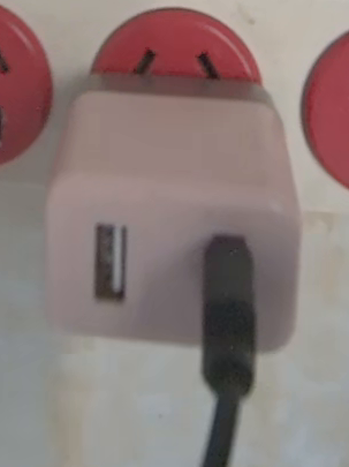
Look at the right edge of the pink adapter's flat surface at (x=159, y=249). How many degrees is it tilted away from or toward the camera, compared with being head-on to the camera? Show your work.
Normal (right, down, forward): [-0.01, 0.50, -0.87]
Result: Toward by 2 degrees
